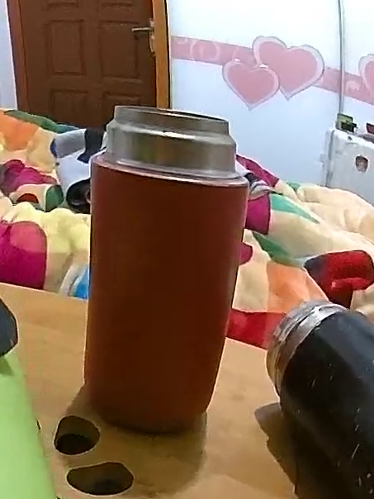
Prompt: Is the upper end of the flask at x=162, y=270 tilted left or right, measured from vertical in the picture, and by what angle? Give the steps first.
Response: Ends: upper x=172, y=109; lower x=138, y=432
Result: 6° right.

